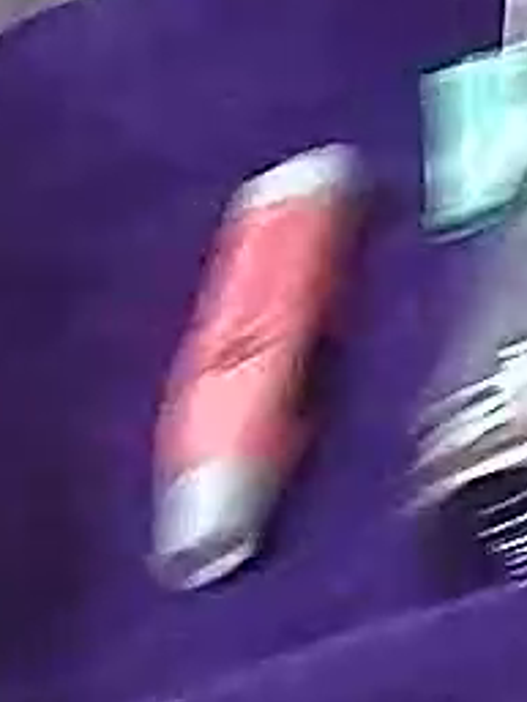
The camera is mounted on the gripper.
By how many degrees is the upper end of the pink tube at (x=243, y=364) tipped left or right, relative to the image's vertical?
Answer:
15 deg right
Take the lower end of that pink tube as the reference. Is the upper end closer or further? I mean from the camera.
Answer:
Further
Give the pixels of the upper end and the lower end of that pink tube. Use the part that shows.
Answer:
(x=308, y=140) and (x=191, y=592)
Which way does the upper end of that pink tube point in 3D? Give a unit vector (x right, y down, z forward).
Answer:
[0.14, -0.61, 0.78]
